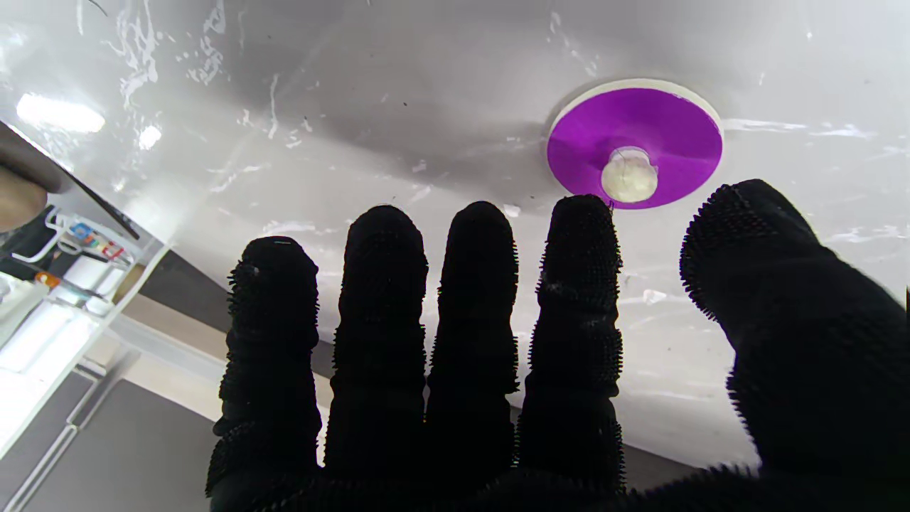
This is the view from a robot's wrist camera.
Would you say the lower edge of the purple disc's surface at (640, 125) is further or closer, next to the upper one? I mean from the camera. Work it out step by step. Normal (right, down, forward): x=-0.35, y=0.80, z=-0.49
Result: further
